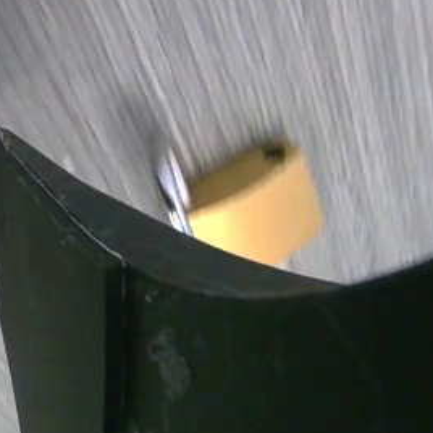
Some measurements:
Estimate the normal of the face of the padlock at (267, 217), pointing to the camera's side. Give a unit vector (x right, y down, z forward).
x=0.61, y=0.52, z=-0.60
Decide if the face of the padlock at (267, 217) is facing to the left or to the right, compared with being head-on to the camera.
Right
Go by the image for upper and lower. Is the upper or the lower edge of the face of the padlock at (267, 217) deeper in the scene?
Lower
